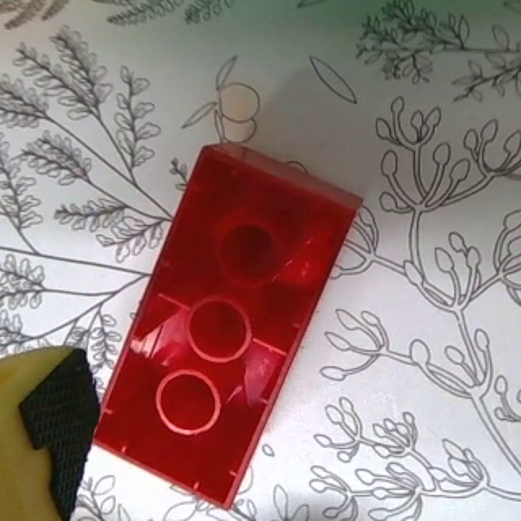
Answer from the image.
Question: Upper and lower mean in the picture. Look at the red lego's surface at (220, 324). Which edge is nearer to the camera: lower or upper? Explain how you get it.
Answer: Normal (right, down, forward): [-0.21, 0.25, -0.94]
Result: upper

